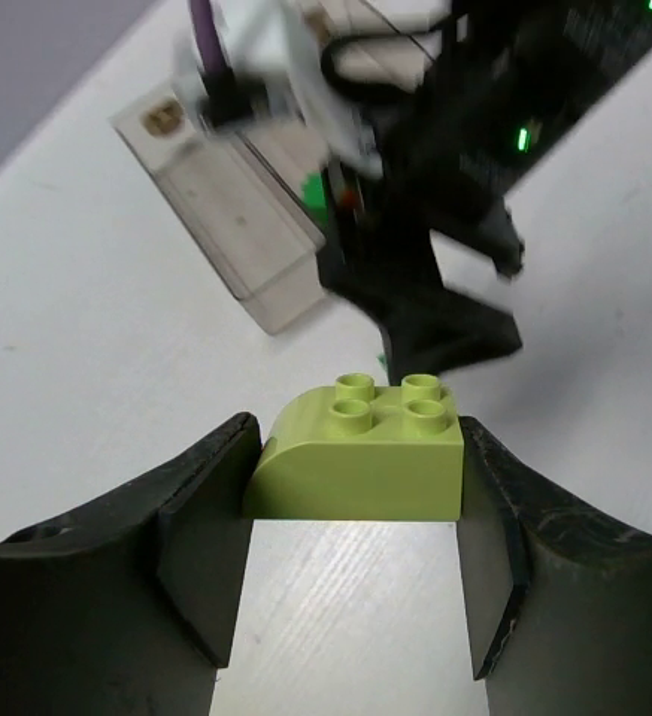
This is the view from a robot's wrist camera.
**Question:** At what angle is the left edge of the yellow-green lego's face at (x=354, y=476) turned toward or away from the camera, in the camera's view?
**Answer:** away by 5 degrees

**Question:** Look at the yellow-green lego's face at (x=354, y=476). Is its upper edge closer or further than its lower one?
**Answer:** closer

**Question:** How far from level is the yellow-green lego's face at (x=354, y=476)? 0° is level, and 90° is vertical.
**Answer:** 46 degrees

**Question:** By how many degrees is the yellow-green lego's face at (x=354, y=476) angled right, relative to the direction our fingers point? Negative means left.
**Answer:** -2

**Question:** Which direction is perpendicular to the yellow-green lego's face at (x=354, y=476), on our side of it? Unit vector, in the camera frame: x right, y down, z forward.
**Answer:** x=-0.11, y=0.39, z=-0.91

